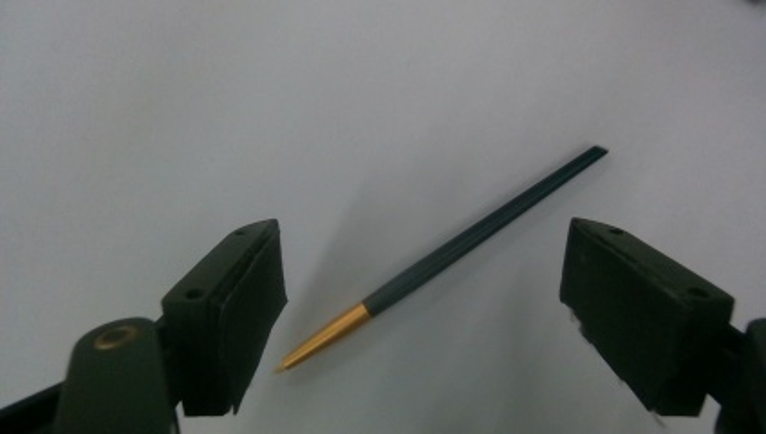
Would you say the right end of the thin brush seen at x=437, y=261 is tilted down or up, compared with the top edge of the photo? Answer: up
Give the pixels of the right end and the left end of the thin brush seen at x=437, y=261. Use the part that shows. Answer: x=603, y=148 and x=279, y=367
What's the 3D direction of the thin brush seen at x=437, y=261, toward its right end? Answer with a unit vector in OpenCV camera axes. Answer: x=0.83, y=-0.55, z=0.06
